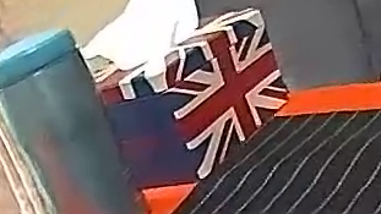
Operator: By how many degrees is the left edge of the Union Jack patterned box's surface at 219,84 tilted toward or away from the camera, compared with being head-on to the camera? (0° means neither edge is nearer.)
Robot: Toward by 56 degrees
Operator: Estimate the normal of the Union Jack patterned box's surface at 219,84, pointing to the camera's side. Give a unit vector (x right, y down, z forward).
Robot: x=0.80, y=-0.14, z=-0.58
